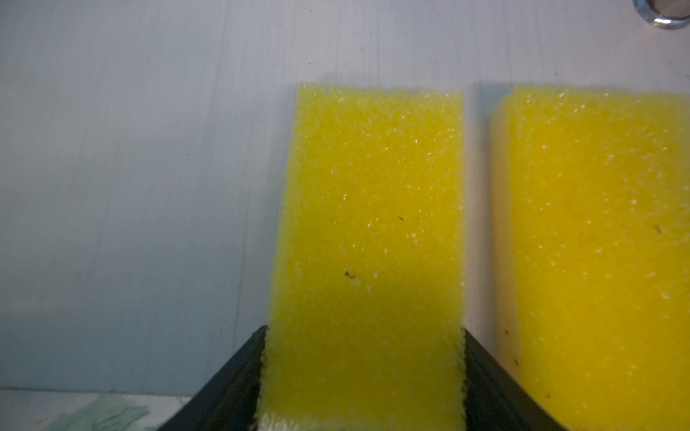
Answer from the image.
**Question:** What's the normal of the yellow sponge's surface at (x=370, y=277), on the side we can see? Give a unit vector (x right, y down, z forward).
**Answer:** (-0.08, -0.16, -0.98)

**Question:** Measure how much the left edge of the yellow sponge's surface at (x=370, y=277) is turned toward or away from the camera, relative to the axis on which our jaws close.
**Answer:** Away from the camera by 2°

